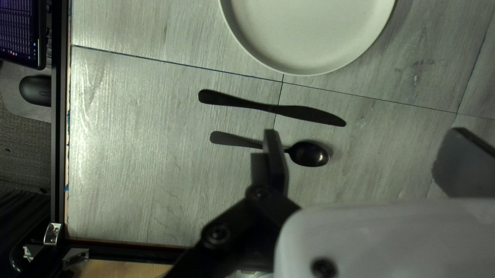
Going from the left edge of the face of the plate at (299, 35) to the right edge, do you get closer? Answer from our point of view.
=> nope
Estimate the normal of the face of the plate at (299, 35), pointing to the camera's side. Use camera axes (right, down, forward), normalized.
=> (0.11, 0.25, -0.96)
